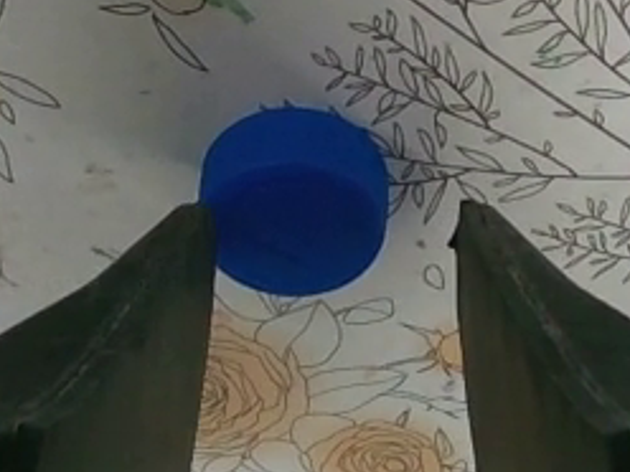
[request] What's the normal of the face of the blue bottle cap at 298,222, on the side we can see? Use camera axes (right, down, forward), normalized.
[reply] (-0.03, 0.65, -0.76)
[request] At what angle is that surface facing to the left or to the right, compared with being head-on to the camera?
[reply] Left by 3°.
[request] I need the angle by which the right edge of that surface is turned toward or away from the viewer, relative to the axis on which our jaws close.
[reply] 0°.
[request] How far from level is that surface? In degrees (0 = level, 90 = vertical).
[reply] 2°.
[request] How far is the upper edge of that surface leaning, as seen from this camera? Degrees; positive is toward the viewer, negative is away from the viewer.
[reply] 40
